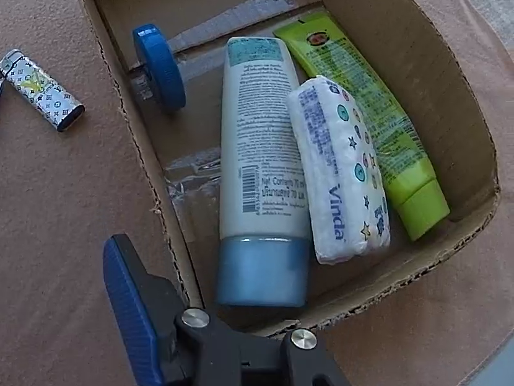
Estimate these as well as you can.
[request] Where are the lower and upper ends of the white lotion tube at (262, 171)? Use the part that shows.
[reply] (259, 307) and (245, 35)
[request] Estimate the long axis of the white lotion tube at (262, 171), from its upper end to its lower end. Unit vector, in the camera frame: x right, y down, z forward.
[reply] (0.04, 0.94, -0.33)
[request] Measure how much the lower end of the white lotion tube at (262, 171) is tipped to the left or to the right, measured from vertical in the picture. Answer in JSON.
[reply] {"direction": "right", "degrees": 3}
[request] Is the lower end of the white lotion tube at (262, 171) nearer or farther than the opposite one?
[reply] Nearer.
